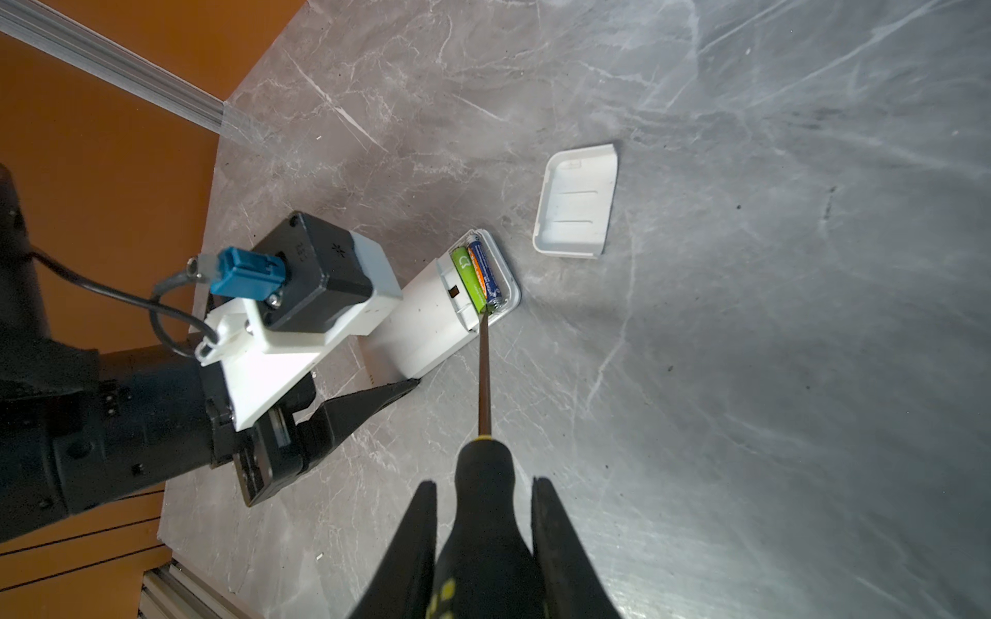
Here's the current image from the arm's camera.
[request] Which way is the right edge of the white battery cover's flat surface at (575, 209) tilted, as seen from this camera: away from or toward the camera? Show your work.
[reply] Normal (right, down, forward): x=-0.53, y=-0.12, z=-0.84
Result: Toward.
